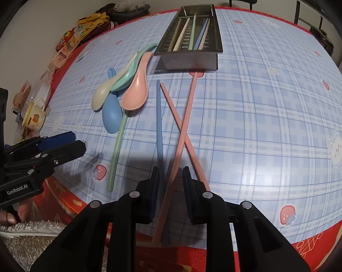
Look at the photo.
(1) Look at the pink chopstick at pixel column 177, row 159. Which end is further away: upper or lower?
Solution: Upper.
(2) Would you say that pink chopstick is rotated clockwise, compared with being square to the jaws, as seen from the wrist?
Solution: Yes.
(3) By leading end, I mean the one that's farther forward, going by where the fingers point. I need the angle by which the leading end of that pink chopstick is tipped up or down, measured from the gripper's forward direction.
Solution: 58 deg up.
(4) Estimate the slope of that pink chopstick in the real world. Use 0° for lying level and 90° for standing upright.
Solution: 1 deg.
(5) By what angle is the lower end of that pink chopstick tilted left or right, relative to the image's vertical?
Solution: 13 deg left.
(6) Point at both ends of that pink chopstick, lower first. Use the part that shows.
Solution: column 154, row 245 and column 196, row 72
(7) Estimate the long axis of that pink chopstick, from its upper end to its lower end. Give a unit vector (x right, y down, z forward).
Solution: (-0.24, 0.93, -0.28)
